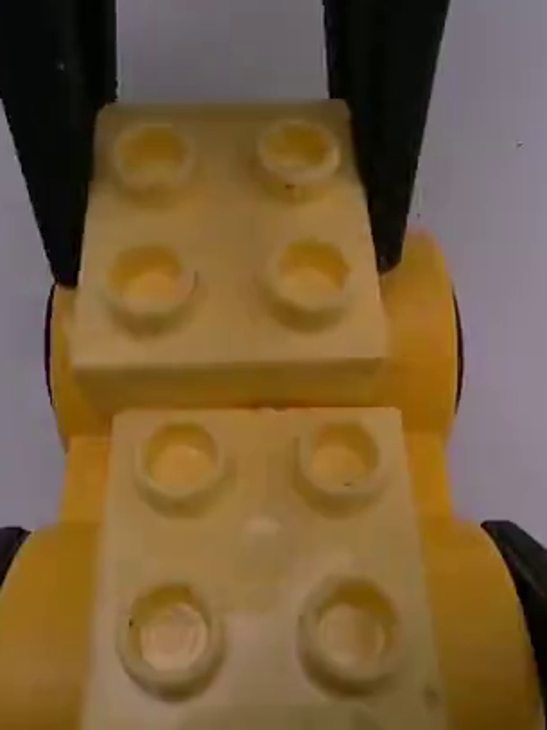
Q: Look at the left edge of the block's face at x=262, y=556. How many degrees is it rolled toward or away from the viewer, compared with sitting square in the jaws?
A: Toward by 2 deg.
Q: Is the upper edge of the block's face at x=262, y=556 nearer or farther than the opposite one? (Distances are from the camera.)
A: Farther.
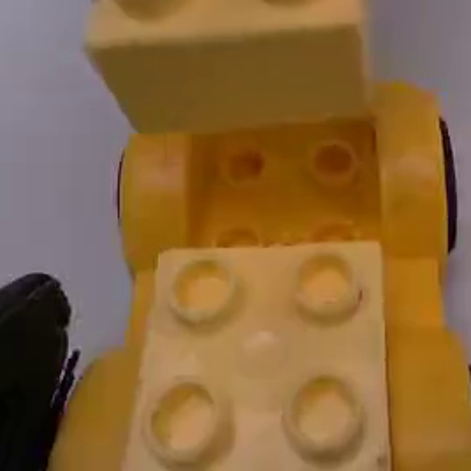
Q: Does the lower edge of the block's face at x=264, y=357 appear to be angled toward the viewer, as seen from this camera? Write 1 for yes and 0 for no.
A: 1
